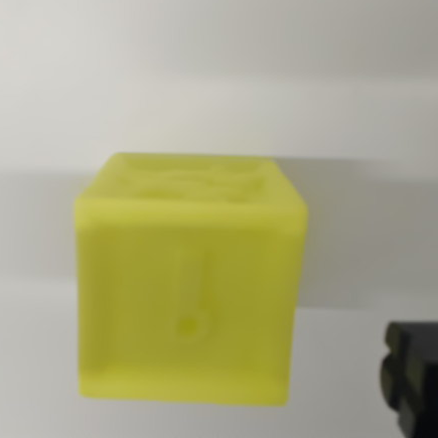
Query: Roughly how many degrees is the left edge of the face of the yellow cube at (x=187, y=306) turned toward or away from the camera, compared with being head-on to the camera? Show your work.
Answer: Normal (right, down, forward): x=0.05, y=0.32, z=-0.95
Result: 0 degrees
